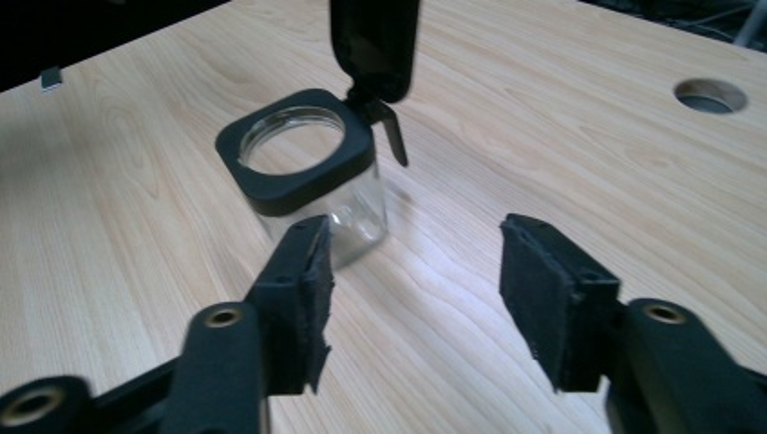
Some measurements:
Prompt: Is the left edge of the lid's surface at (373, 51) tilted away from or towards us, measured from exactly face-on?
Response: away from us

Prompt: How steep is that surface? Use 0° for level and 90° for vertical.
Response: 83°

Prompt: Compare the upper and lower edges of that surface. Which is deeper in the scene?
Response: the lower edge

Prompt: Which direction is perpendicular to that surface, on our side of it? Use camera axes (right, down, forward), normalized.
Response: (-0.71, 0.52, -0.47)

